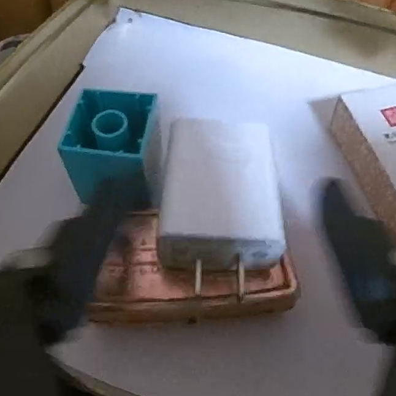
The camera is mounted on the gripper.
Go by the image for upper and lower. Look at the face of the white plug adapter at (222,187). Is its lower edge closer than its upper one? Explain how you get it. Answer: Normal (right, down, forward): [0.03, -0.53, -0.85]
Result: yes
